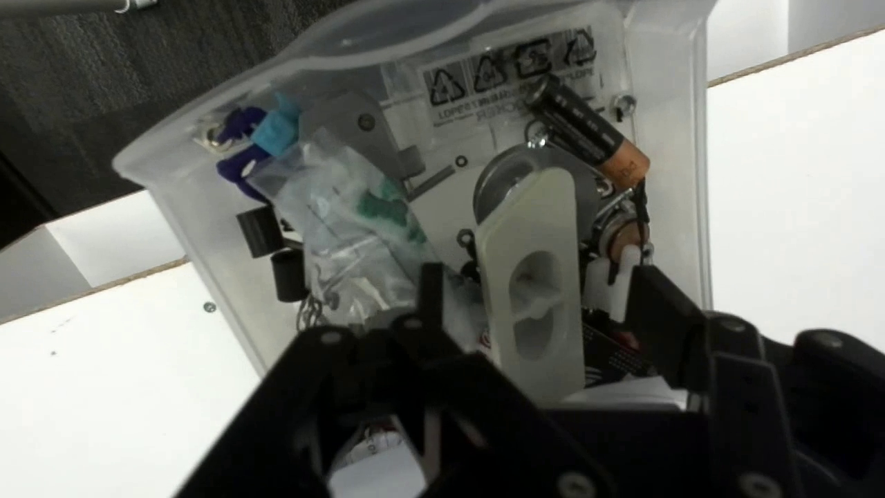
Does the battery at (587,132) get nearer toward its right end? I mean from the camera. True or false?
false

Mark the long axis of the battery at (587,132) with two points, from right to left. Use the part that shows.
(640,180) and (534,85)

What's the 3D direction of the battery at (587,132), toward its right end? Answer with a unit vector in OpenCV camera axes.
x=0.78, y=0.58, z=0.24

